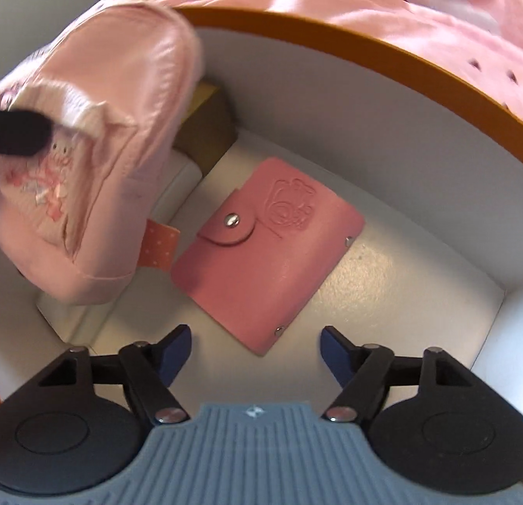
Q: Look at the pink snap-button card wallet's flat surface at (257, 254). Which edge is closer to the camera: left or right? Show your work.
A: Normal (right, down, forward): [-0.23, -0.22, -0.95]
Result: right
